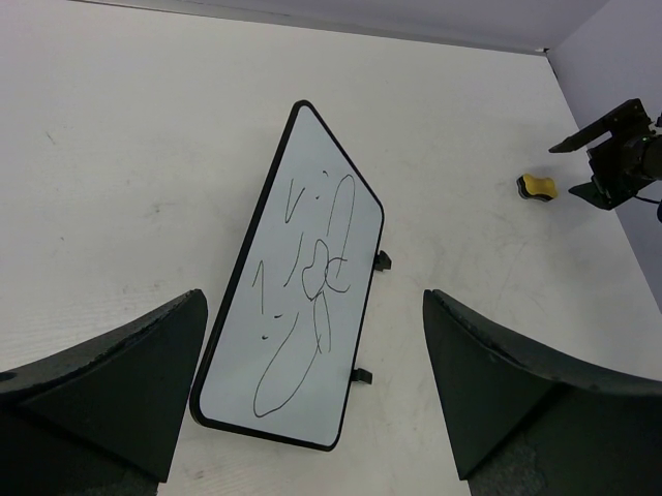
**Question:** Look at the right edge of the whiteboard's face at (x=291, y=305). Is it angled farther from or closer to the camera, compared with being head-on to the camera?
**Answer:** Farther

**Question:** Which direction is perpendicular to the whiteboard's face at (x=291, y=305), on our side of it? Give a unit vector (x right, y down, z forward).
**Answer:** x=0.85, y=-0.04, z=-0.52

